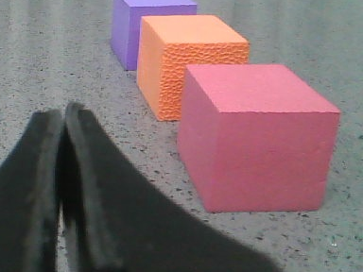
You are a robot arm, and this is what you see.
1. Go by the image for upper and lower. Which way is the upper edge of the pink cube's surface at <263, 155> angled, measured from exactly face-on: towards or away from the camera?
towards
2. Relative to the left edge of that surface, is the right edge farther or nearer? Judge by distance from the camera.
farther
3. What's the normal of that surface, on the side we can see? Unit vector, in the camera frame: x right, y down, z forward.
x=0.24, y=0.52, z=-0.82
